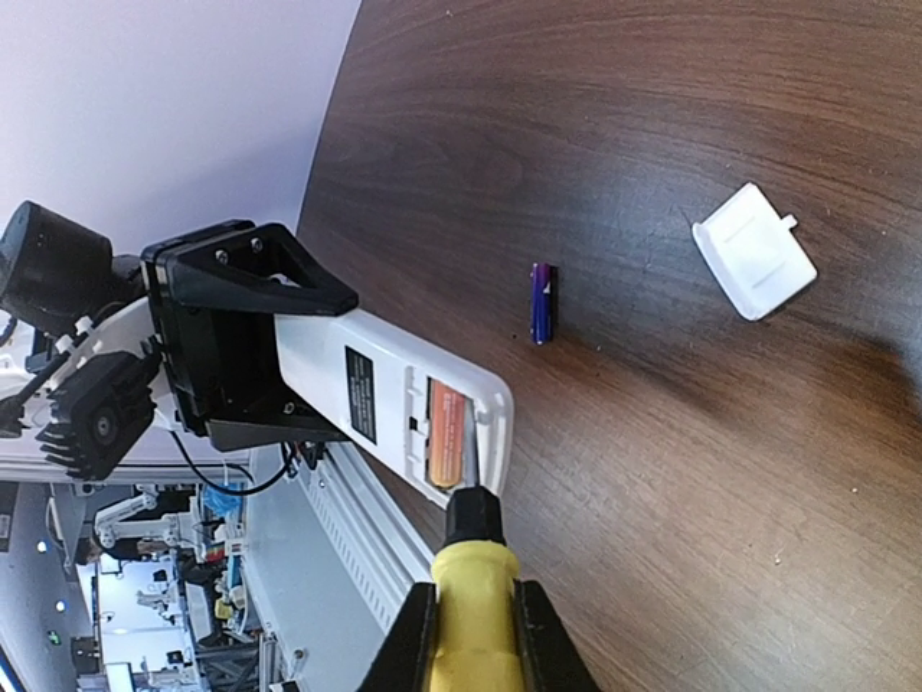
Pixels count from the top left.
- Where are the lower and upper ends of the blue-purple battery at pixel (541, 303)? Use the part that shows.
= (540, 343) and (542, 263)
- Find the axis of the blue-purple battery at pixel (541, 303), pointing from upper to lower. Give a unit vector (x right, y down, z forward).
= [-0.03, 1.00, -0.02]
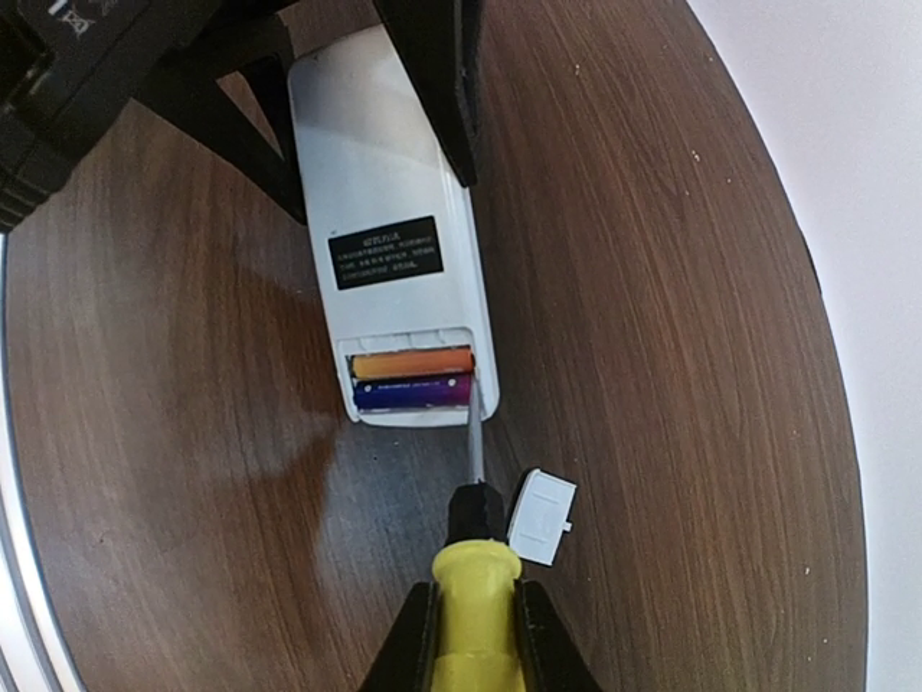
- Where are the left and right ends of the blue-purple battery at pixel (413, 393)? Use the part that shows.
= (354, 398) and (471, 389)
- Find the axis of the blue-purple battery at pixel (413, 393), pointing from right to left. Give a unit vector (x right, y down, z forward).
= [-0.93, 0.11, 0.34]
